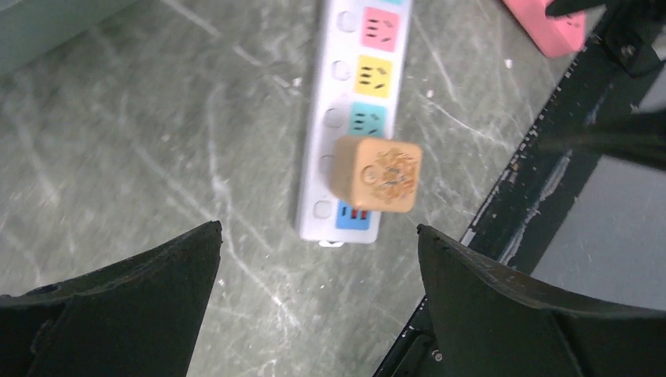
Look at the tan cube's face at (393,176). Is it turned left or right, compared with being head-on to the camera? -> Right
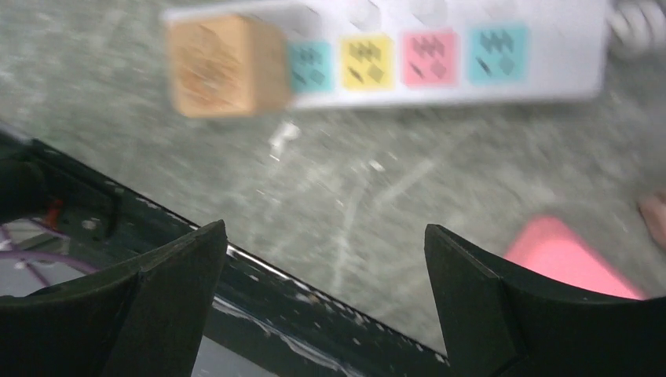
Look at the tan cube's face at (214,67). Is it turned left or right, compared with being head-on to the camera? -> Left
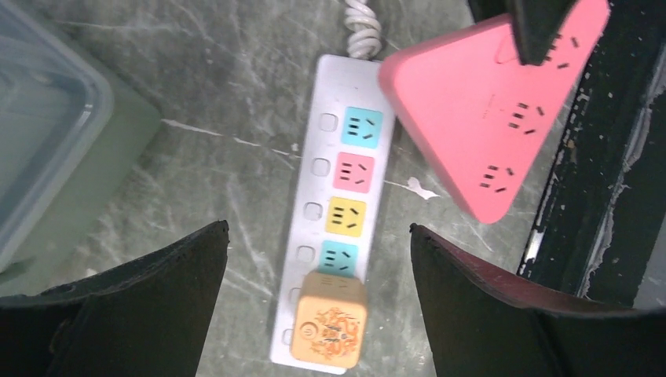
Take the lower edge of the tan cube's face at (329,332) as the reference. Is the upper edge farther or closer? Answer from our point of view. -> Closer
